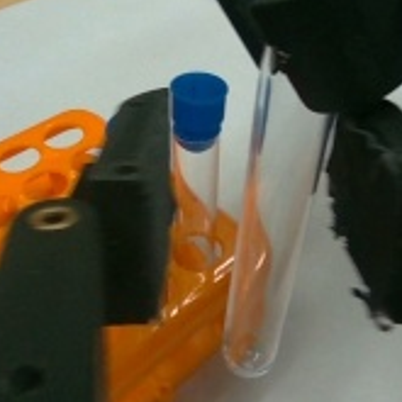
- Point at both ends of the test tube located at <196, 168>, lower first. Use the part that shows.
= <196, 269> and <196, 71>
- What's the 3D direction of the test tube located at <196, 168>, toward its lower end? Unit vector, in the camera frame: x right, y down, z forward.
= (-0.01, 0.70, 0.72)
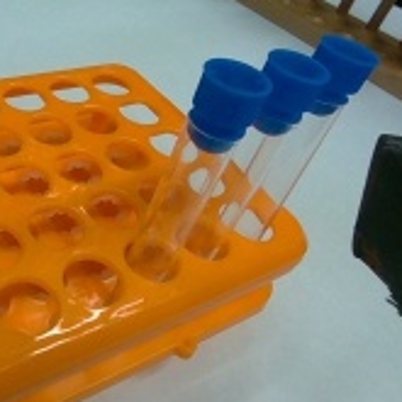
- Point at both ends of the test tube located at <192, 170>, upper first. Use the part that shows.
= <244, 63> and <141, 275>
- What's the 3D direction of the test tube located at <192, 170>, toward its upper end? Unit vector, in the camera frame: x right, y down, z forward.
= (0.35, -0.66, -0.66)
